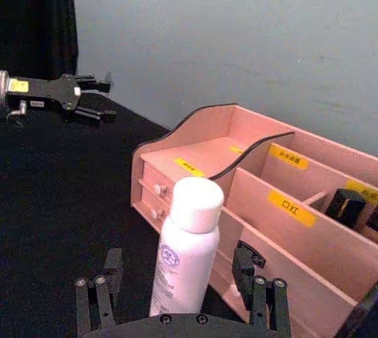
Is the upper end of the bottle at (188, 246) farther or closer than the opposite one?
Closer.
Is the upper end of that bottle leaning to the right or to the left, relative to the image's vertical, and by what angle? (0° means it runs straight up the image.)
To the right by 11°.
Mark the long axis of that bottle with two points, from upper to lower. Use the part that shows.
(202, 177) and (172, 322)
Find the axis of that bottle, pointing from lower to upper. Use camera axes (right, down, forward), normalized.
x=0.16, y=-0.91, z=-0.38
